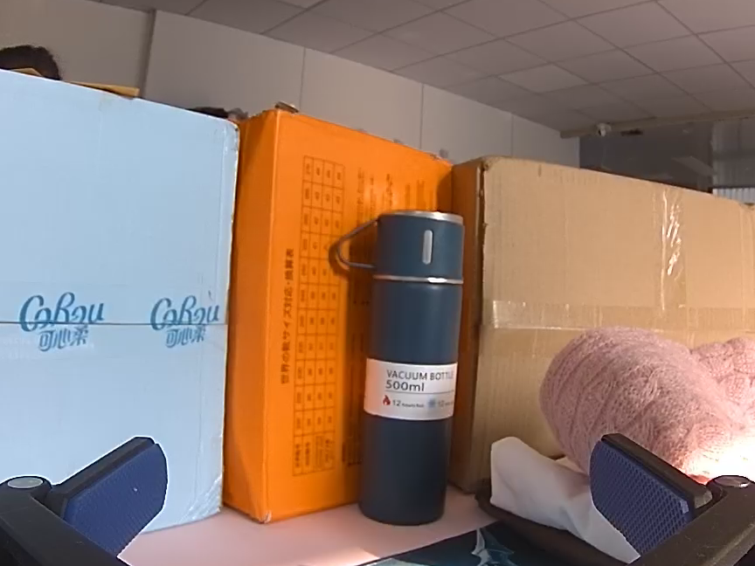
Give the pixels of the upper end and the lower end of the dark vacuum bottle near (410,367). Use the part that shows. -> (424,210) and (395,524)
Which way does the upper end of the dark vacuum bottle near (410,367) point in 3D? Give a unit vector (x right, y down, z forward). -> [0.09, -1.00, 0.01]
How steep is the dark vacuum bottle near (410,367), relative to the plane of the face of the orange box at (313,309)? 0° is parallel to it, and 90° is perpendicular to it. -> 3 degrees
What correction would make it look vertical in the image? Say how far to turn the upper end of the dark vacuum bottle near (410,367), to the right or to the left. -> turn it 5 degrees left
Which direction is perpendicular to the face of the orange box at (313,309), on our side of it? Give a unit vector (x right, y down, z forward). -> [0.72, 0.00, -0.70]
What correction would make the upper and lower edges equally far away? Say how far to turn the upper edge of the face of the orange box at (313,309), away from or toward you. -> turn it 2 degrees away from me
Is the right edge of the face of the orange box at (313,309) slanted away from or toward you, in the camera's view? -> away
